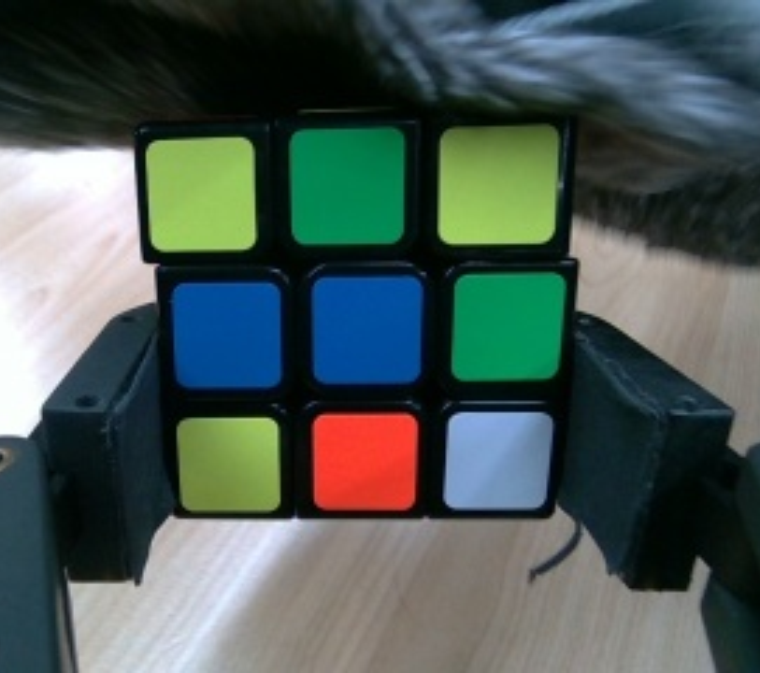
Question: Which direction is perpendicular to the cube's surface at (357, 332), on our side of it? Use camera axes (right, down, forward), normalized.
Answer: [0.05, 0.20, -0.98]

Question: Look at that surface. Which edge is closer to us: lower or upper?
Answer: Upper.

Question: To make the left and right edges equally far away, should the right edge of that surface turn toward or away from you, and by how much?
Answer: Turn it 1° toward me.

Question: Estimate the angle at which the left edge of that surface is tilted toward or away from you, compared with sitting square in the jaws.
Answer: 5° away.

